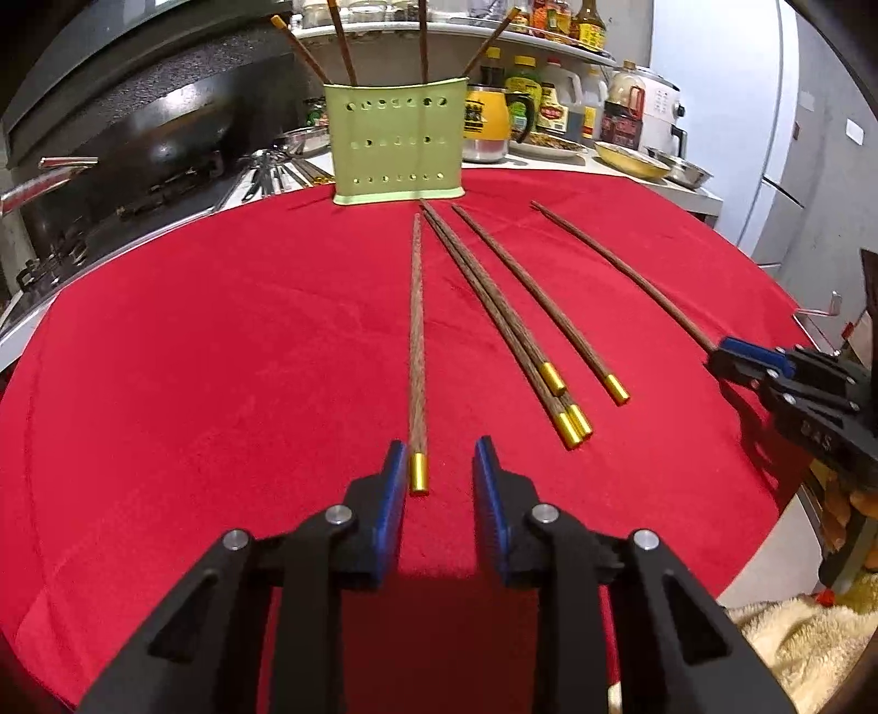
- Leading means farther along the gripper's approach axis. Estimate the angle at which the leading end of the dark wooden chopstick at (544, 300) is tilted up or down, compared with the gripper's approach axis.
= up by 33°
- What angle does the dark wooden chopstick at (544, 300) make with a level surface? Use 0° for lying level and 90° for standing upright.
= 0°
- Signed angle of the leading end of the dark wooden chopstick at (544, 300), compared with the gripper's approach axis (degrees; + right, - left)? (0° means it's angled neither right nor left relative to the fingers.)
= -21
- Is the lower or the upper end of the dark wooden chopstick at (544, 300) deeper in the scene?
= upper
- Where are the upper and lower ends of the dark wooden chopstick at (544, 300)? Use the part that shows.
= (453, 204) and (625, 403)
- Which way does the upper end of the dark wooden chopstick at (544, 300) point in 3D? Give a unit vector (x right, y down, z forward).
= (-0.31, -0.69, 0.65)
